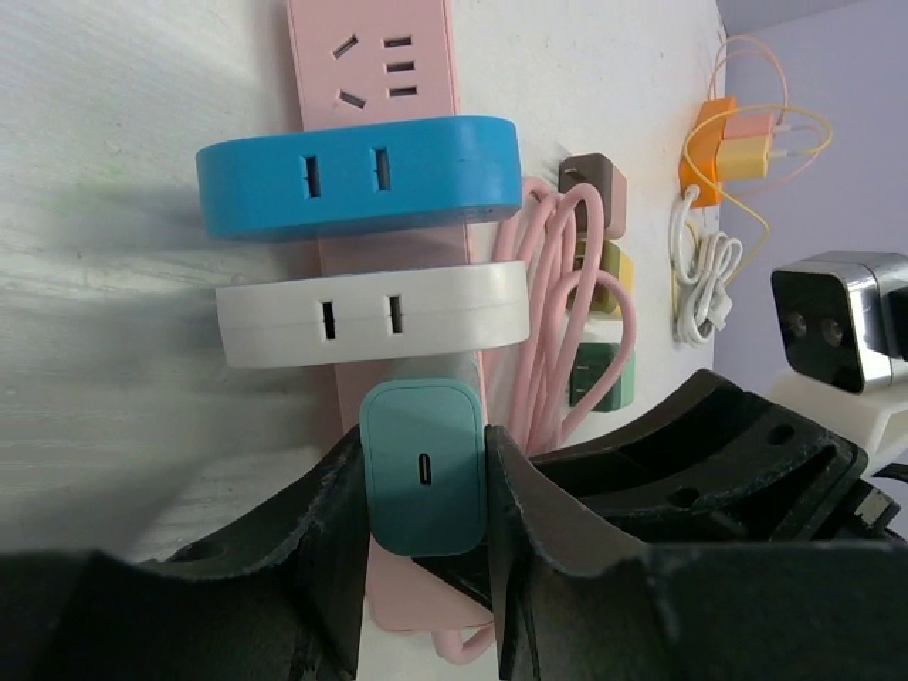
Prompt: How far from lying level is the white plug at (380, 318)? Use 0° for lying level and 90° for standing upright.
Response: 56°

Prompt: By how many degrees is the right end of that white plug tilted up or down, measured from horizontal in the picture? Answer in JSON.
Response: {"direction": "up", "degrees": 6}

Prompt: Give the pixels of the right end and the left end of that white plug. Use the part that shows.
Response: (528, 302) and (220, 335)

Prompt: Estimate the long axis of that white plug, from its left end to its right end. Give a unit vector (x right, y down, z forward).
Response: (0.99, -0.10, -0.05)

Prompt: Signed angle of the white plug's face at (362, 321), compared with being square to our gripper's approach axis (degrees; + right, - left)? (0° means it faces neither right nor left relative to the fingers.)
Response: -3

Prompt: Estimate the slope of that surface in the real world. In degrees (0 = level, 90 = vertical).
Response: 57°

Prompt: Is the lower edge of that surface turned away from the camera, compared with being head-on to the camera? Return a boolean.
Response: true

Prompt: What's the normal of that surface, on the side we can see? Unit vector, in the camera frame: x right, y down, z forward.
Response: (-0.04, 0.21, -0.98)

